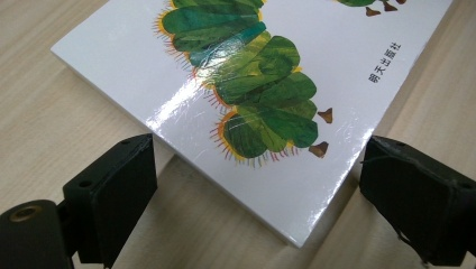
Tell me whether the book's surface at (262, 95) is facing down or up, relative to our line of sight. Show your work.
Normal (right, down, forward): x=0.01, y=-0.30, z=-0.95
Result: up

